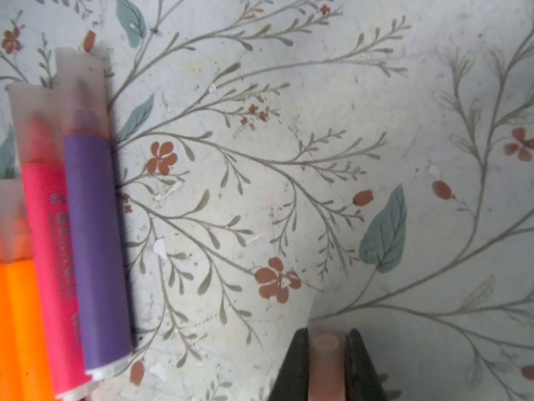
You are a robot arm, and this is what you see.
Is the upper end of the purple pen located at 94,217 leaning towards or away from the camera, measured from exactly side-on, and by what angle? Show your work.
Ends: upper 79,51; lower 108,377
Axis, lower to upper (right, down, forward): (-0.12, -0.99, 0.10)
Result: away from the camera by 7 deg
